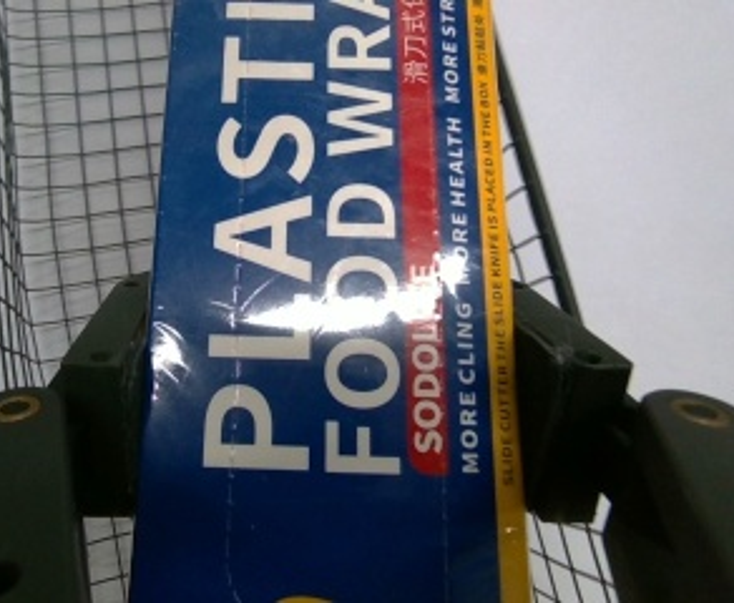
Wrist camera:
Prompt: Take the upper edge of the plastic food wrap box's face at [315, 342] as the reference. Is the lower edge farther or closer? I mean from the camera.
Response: closer

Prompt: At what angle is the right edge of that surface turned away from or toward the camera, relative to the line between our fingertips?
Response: 0°

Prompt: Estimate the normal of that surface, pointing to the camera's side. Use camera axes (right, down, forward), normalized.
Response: x=0.18, y=-0.23, z=-0.96

